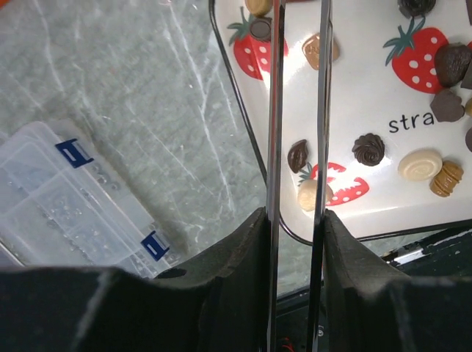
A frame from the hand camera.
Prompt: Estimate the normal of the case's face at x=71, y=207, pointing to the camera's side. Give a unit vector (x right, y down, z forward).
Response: [-0.38, 0.41, -0.83]

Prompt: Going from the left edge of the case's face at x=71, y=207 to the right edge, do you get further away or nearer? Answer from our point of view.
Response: Nearer

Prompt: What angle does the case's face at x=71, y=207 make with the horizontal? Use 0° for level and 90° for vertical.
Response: 3 deg

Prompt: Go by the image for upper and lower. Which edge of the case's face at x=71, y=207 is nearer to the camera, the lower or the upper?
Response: The upper edge

